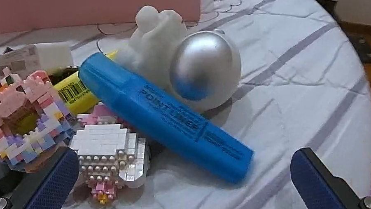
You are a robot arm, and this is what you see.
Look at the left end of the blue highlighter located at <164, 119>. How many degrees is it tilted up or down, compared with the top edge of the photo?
up by 33°
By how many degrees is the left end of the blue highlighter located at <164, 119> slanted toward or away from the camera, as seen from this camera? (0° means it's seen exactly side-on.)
away from the camera by 3°
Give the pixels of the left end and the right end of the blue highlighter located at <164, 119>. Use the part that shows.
<82, 63> and <248, 170>
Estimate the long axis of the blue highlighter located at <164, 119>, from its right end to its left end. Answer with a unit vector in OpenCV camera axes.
[-0.85, -0.53, 0.01]
